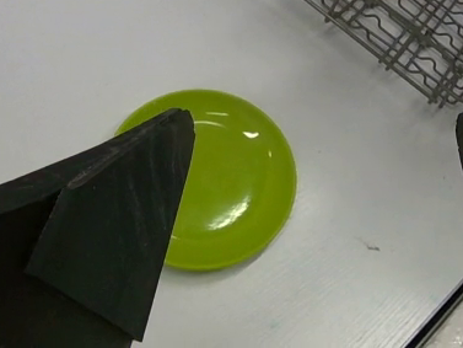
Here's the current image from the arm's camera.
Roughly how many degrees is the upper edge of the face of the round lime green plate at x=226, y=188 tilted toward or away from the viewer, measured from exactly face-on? Away by 21°.
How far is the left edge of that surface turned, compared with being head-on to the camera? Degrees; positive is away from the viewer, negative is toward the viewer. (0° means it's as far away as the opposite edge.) -10
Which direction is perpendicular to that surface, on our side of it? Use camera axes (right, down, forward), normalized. [0.18, -0.37, -0.91]
